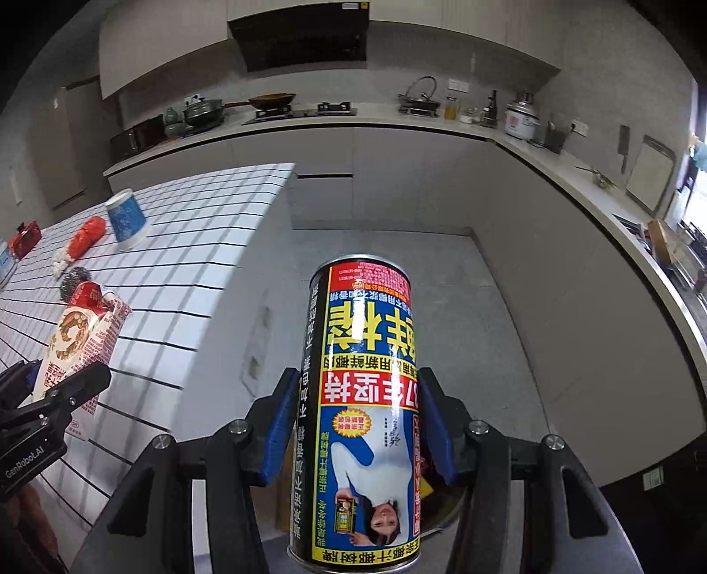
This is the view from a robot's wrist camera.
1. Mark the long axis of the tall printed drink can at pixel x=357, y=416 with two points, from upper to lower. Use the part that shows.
x=357, y=254 and x=356, y=573
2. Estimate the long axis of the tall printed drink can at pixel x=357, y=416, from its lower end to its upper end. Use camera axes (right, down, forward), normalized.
x=0.01, y=-0.81, z=0.58
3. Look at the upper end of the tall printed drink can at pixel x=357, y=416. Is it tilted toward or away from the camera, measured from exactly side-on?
away
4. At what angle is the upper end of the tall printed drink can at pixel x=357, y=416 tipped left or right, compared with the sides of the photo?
0°
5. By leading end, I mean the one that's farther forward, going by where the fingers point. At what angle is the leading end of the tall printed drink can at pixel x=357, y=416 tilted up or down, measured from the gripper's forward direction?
43° up
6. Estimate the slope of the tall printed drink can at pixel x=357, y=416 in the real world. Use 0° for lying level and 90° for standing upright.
12°
